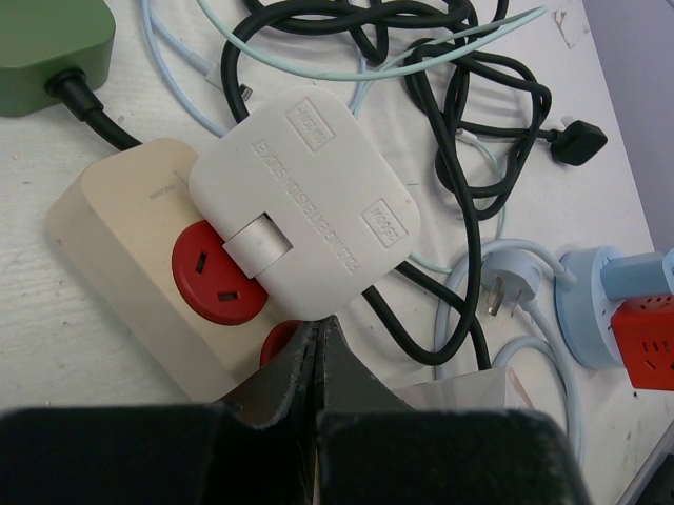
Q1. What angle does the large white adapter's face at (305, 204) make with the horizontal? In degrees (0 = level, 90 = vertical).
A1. 41°

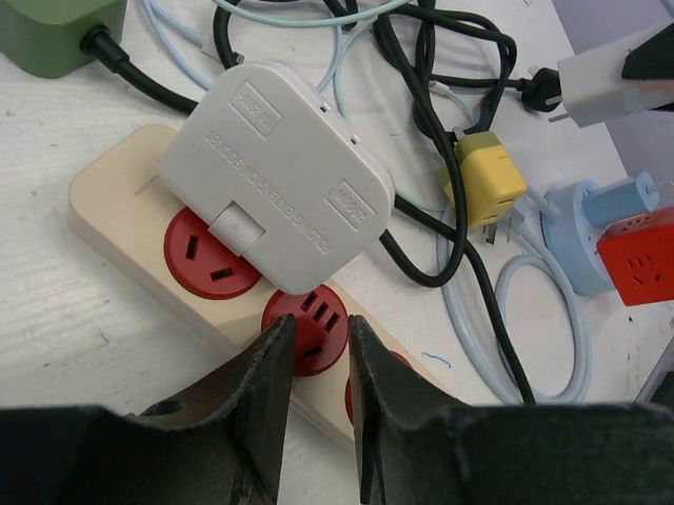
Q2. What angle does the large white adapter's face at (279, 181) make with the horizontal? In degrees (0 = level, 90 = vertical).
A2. 58°

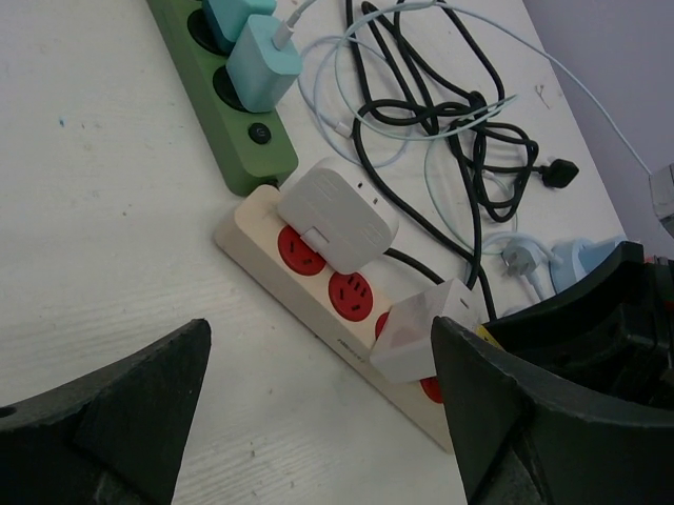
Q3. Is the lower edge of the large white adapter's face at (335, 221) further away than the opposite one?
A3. yep

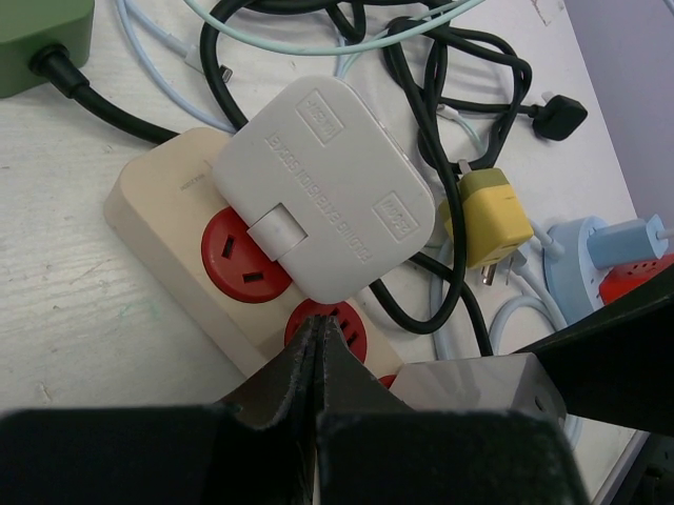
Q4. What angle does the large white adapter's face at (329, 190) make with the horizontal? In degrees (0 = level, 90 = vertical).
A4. 54°

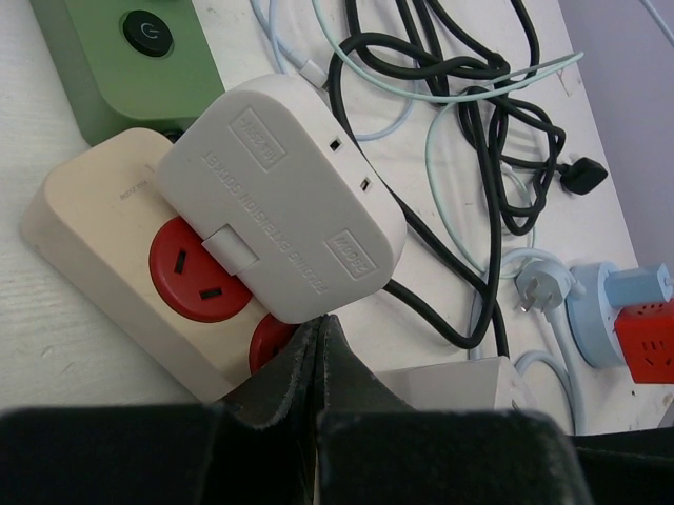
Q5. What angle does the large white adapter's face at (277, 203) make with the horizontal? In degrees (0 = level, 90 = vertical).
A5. 67°

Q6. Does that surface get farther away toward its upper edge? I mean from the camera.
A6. nope

